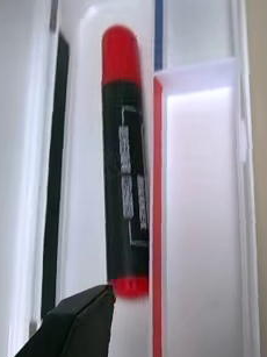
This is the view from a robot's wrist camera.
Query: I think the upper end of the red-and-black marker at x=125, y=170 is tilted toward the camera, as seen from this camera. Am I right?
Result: No
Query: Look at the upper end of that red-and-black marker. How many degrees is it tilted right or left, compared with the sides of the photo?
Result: Left by 3 degrees
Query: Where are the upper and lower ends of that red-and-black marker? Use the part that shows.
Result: x=117, y=26 and x=132, y=297
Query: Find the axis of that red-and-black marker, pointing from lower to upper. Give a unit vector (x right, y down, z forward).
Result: x=-0.04, y=-0.88, z=0.46
